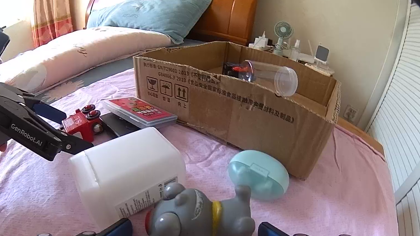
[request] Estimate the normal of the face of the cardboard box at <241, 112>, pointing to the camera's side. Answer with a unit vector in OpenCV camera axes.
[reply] (-0.55, 0.37, -0.75)
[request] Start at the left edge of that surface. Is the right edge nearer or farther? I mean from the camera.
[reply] Nearer
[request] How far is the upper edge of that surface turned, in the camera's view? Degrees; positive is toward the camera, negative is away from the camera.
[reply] 22
